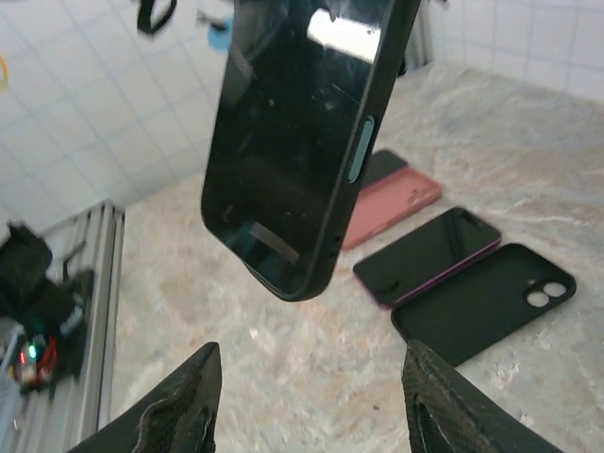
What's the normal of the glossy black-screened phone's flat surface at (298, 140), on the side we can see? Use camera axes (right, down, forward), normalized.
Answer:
x=-0.70, y=0.01, z=-0.71
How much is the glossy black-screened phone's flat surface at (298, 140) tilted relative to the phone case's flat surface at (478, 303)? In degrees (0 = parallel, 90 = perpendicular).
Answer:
49°
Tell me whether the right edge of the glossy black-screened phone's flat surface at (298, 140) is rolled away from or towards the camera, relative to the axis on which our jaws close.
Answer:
towards
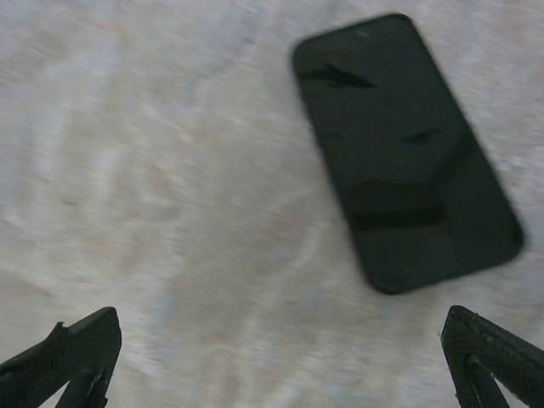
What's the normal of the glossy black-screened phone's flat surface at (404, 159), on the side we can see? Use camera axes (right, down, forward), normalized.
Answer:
x=-0.16, y=-0.31, z=-0.94
